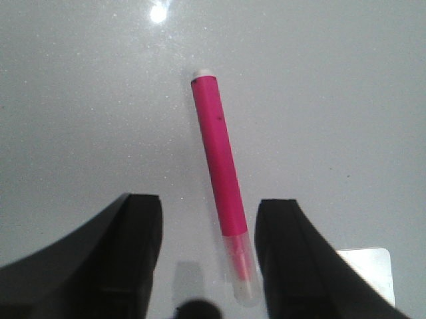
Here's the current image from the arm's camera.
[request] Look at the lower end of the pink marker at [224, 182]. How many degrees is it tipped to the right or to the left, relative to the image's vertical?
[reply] right by 12°
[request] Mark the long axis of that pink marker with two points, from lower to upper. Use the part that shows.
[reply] [250, 305] and [200, 70]
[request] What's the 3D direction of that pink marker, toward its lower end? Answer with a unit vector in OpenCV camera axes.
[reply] (0.21, 0.98, 0.04)
